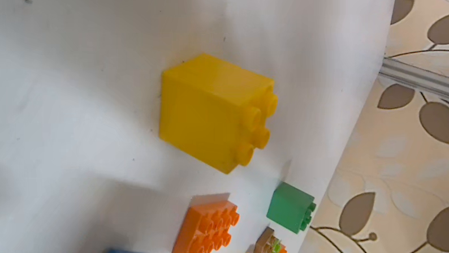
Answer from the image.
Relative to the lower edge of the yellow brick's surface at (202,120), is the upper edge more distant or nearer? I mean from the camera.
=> Nearer.
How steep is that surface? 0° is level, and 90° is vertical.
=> 89 degrees.
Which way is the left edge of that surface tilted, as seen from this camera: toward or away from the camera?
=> Away.
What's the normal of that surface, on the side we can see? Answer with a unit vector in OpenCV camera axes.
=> x=-0.54, y=0.37, z=-0.76
